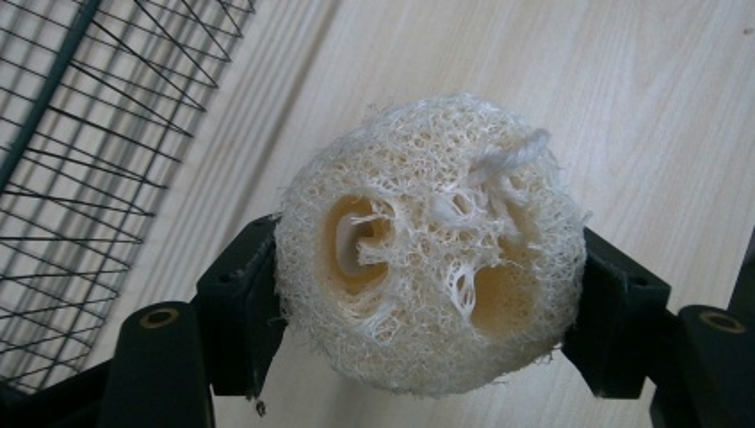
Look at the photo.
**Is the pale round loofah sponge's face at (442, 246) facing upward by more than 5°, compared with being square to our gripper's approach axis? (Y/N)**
Y

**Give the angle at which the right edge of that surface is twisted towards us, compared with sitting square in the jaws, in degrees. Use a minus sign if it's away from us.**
1

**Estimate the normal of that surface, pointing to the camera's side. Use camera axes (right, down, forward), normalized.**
[-0.01, -0.01, -1.00]

